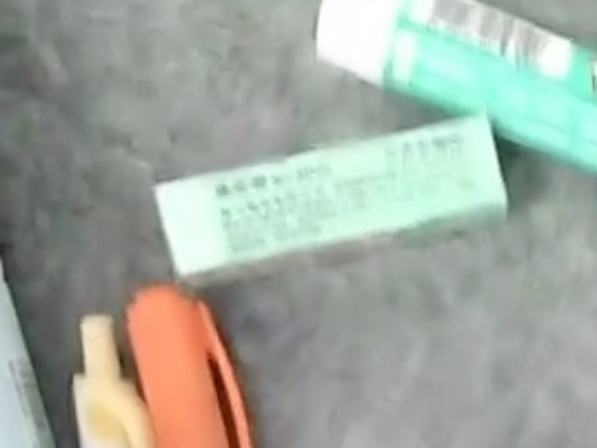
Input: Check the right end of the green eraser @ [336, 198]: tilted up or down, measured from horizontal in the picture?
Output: Up.
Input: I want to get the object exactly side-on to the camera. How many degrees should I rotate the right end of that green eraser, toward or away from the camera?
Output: Turn it 3° away from the camera.
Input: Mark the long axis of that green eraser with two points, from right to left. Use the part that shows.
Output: [499, 162] and [164, 235]
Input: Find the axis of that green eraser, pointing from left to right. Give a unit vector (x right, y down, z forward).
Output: [0.97, -0.24, -0.09]
